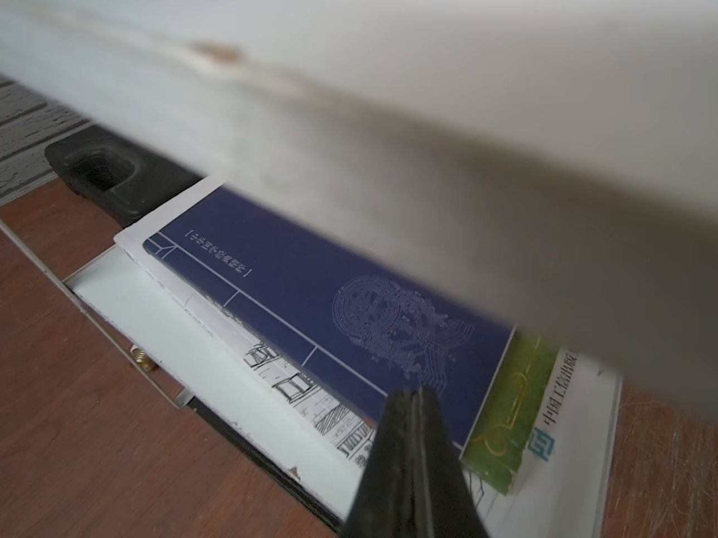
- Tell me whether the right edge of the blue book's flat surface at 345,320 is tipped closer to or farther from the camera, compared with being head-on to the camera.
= closer
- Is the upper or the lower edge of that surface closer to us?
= lower
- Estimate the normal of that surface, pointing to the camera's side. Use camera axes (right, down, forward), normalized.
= [-0.16, -0.57, -0.81]
